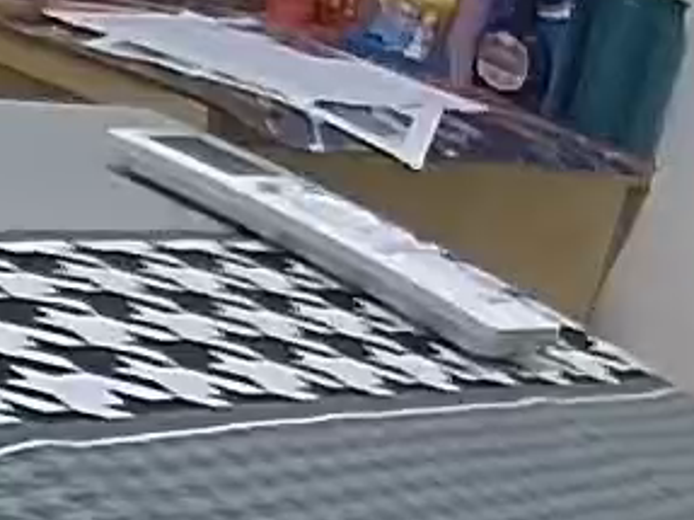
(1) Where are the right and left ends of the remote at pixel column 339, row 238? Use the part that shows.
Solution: column 557, row 360 and column 114, row 131
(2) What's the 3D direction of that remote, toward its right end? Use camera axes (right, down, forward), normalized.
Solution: (0.77, 0.38, -0.52)
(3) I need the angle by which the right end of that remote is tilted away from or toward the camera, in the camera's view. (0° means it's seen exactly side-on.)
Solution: toward the camera by 33 degrees
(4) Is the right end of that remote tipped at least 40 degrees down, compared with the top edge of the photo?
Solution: nope
